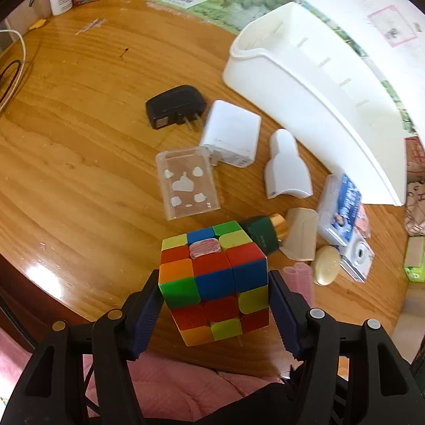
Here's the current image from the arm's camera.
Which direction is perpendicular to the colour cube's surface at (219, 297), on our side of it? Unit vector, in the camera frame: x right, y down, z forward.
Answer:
x=0.15, y=0.26, z=-0.95
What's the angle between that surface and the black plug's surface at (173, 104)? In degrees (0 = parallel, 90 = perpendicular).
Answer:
21 degrees.
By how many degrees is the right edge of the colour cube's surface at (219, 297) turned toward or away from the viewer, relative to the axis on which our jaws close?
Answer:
Away from the viewer by 9 degrees.
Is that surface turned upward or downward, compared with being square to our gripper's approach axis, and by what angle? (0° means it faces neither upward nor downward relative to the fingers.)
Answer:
Downward by 3 degrees.
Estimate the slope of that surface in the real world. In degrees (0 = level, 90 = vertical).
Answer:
21 degrees.
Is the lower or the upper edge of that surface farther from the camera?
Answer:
The lower edge.
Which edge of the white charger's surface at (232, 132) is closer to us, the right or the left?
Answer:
The left edge.
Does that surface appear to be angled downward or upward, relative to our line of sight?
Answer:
Upward.
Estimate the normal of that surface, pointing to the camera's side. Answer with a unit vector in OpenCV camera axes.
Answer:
x=0.27, y=-0.08, z=-0.96
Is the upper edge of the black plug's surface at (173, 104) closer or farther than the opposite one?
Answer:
Farther.
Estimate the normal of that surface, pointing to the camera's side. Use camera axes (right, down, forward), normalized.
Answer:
x=0.25, y=-0.09, z=-0.96
